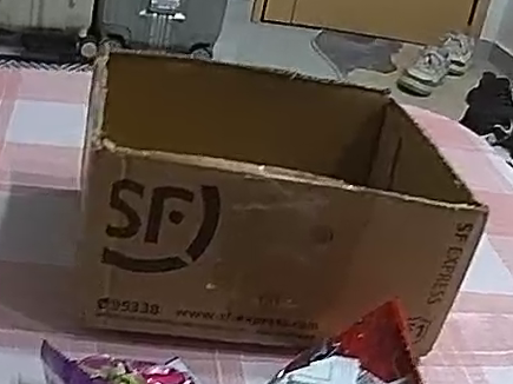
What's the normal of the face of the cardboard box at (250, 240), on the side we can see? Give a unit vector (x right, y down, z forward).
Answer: x=0.03, y=0.46, z=-0.89
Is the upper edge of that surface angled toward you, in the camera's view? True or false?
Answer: True
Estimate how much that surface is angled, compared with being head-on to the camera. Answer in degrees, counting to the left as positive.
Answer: -1
